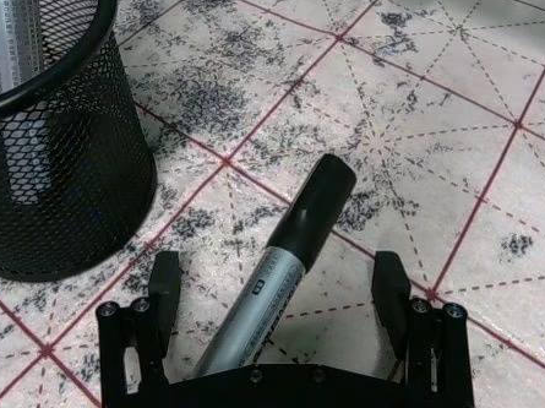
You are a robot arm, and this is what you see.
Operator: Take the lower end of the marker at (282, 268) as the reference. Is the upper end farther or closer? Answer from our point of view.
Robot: Farther
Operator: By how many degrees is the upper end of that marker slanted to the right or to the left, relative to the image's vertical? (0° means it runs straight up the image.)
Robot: 30 degrees right
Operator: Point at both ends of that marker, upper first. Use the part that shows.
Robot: (344, 161) and (212, 386)
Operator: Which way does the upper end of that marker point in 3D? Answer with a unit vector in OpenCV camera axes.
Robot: x=0.50, y=-0.76, z=0.41
